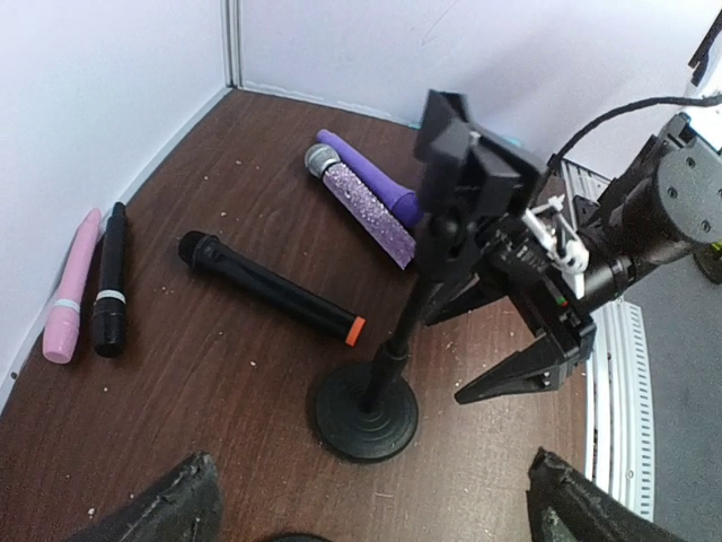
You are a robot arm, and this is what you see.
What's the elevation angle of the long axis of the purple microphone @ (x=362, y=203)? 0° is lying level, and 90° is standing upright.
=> 3°
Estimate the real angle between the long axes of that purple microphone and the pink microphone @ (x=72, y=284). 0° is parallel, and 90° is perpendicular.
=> 25°
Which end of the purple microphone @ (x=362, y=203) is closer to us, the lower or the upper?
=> lower
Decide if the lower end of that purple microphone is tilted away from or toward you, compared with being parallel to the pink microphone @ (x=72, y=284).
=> away
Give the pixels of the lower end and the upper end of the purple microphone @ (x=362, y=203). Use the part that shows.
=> (x=412, y=261) and (x=311, y=147)
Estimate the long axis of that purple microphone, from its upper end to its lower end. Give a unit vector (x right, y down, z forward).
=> (0.58, 0.73, -0.35)
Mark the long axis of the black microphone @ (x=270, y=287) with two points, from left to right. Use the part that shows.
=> (x=181, y=238) and (x=359, y=333)
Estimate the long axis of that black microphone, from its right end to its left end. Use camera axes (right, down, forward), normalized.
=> (-0.89, -0.45, 0.07)
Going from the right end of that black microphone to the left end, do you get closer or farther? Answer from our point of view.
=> farther
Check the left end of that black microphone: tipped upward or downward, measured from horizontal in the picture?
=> up
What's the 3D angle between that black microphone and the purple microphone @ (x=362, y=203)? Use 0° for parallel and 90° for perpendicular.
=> 29°
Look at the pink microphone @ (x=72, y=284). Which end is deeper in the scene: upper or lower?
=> upper
